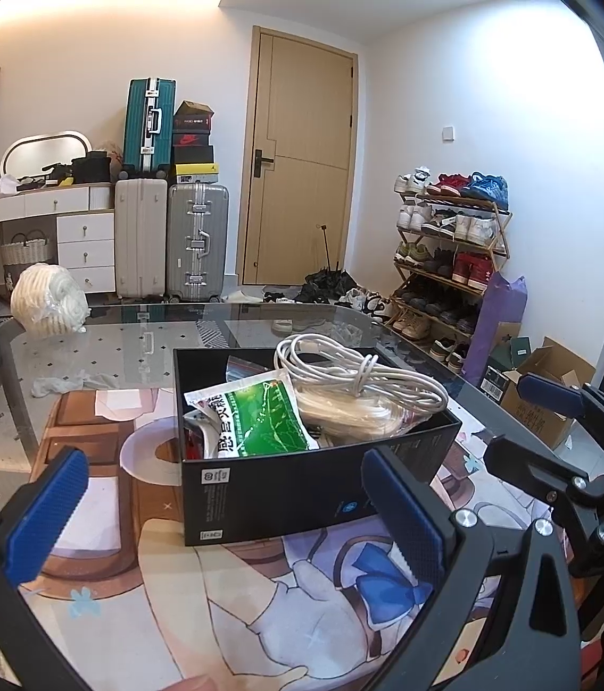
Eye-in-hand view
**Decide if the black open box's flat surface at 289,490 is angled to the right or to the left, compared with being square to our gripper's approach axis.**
Right

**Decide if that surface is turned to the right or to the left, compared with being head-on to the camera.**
Right

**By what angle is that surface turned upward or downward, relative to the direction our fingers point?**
Down by 10 degrees

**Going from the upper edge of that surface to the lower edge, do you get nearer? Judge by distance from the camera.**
No

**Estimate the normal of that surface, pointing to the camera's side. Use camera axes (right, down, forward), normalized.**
[0.38, 0.40, -0.84]

